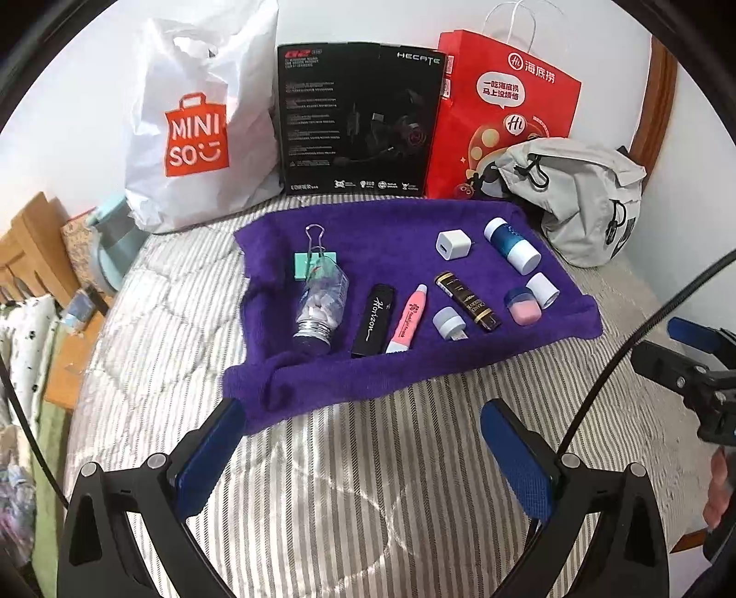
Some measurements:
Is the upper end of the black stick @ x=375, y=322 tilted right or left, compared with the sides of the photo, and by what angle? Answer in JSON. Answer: {"direction": "right", "degrees": 15}
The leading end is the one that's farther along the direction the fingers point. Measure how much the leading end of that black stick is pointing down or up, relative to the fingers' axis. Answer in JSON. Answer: {"direction": "up", "degrees": 38}
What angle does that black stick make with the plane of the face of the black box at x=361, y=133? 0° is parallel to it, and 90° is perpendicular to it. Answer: 72 degrees
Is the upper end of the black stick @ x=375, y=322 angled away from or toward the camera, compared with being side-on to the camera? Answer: away
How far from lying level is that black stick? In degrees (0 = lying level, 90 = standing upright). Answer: 0 degrees
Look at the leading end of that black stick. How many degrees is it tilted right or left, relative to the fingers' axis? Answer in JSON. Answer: {"direction": "right", "degrees": 17}
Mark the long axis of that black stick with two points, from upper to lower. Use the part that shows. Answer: x=385, y=284 and x=365, y=361
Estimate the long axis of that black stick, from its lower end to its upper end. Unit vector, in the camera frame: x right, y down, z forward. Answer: (0.22, -0.73, 0.64)
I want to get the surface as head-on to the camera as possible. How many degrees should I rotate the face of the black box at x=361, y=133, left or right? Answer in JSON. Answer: {"turn": "left", "degrees": 4}
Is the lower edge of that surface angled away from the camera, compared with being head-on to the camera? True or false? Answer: true
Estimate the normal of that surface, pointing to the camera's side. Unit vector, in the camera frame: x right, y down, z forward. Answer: (0.09, 0.75, -0.66)
